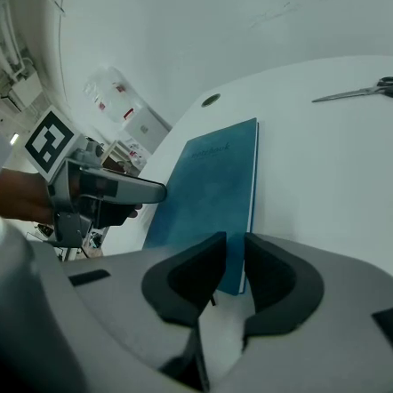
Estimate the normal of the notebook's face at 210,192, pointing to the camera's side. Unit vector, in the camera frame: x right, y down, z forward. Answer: (-0.59, -0.47, -0.66)
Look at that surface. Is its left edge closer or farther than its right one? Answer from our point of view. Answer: farther
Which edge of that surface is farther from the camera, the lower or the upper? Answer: upper
